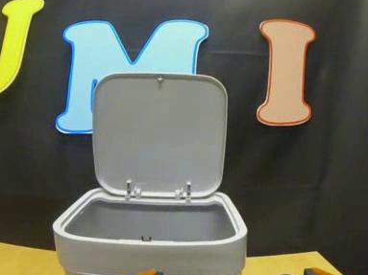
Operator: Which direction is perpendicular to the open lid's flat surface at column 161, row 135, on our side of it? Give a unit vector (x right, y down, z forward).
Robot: (0.01, 0.22, -0.98)
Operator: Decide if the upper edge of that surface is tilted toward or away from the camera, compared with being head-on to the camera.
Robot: Toward the camera
